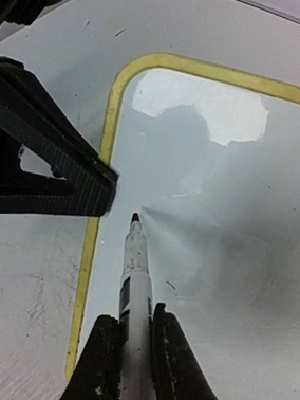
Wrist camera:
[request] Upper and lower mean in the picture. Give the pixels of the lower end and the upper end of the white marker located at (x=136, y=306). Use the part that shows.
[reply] (x=137, y=399) and (x=136, y=213)
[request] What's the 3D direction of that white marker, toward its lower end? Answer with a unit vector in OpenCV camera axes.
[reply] [0.04, 0.45, -0.89]
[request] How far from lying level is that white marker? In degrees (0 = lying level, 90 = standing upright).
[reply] 31 deg
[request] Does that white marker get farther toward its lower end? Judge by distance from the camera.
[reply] No
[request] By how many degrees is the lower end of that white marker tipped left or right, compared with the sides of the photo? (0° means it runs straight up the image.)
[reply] 0 deg
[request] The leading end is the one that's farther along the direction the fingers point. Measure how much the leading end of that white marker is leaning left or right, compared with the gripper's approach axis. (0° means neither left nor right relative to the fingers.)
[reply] 0 deg
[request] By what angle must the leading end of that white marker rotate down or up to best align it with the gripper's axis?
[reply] Turn it 8 deg up
